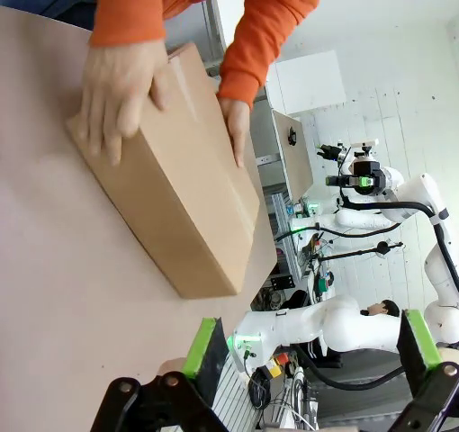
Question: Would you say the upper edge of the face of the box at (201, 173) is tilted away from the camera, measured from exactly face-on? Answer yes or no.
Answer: yes

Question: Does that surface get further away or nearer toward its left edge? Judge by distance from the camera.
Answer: nearer

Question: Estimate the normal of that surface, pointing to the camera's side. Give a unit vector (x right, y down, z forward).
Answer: [0.90, -0.18, -0.40]

